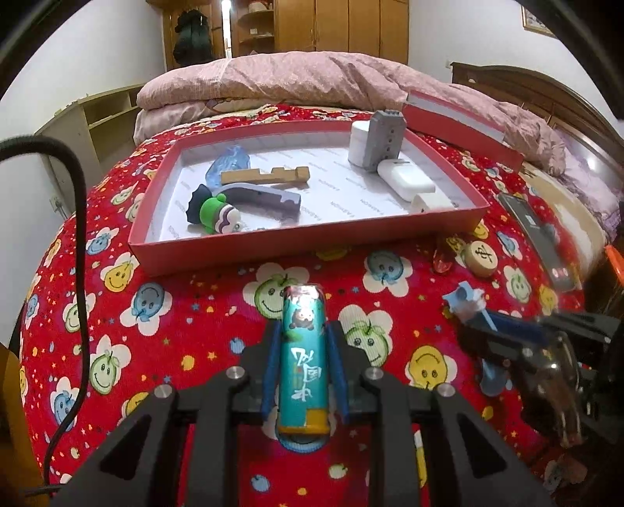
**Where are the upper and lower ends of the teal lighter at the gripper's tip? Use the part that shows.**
(303,285) and (303,434)

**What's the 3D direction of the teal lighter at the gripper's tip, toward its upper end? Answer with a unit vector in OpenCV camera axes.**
x=-0.02, y=-0.79, z=0.62

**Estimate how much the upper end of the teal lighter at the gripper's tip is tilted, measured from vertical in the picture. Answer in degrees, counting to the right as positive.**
0

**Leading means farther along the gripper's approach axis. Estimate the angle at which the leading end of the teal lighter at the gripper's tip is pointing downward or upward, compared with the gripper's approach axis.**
upward by 40 degrees

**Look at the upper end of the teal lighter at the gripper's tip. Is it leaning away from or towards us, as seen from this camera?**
away from us

